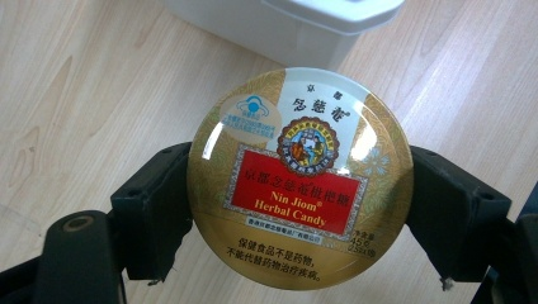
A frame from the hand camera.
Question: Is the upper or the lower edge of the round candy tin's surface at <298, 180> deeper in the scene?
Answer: The lower edge

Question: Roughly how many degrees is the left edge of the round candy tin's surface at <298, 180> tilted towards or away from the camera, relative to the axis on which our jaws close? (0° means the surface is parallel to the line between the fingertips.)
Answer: Away from the camera by 2°

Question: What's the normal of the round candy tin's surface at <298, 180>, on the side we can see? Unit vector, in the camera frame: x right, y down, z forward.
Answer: x=-0.03, y=0.09, z=-1.00

